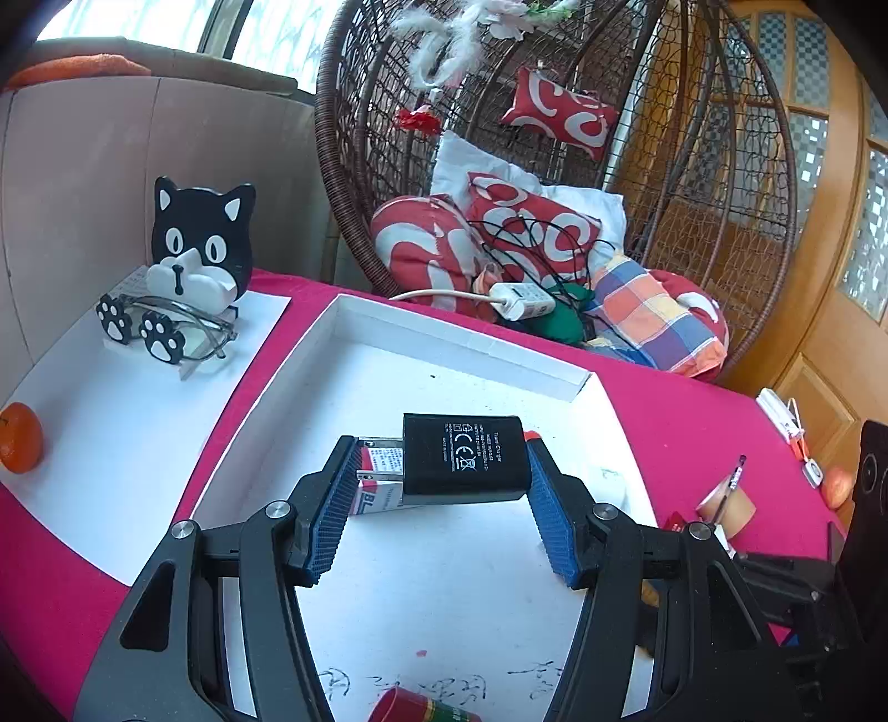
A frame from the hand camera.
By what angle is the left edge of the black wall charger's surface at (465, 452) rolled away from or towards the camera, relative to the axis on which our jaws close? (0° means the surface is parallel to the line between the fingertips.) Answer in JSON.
{"direction": "towards", "degrees": 3}
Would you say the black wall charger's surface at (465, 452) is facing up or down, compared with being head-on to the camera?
Up
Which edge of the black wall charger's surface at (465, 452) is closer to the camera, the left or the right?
Left
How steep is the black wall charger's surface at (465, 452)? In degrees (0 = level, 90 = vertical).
21°
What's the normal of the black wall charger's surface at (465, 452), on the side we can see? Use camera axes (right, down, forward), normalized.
x=0.09, y=-0.59, z=-0.80
